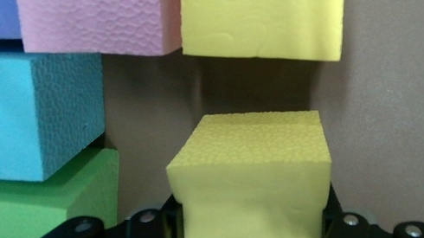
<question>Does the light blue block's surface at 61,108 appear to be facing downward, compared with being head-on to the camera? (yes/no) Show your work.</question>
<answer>Normal (right, down, forward): (0.98, 0.10, -0.18)
Result: yes</answer>
